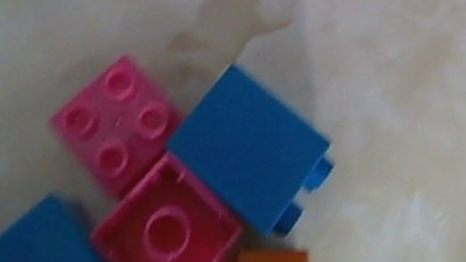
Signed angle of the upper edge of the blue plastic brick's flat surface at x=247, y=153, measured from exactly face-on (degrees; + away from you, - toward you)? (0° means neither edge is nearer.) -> 7
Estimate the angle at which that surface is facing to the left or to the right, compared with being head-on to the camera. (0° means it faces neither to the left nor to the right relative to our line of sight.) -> 1 deg to the right.
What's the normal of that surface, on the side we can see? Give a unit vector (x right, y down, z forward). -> [0.00, -0.15, -0.99]
